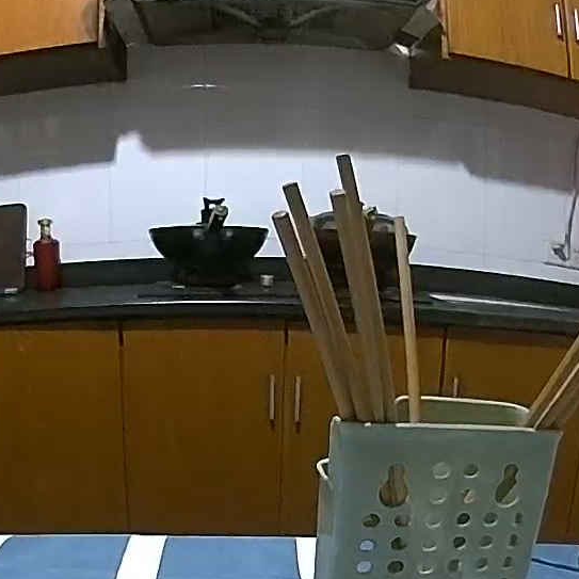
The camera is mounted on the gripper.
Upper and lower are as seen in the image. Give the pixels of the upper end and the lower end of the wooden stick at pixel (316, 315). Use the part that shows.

(278, 211) and (350, 421)

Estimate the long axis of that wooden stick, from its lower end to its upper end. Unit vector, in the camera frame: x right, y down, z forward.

[-0.31, -0.88, -0.37]

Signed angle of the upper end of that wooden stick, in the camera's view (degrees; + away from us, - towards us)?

-26

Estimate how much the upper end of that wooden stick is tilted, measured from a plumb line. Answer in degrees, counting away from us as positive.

-22

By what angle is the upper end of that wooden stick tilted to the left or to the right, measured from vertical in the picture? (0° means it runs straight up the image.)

To the left by 19 degrees

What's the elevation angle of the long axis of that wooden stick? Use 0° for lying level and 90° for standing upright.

61 degrees

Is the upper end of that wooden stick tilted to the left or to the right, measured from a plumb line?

To the left

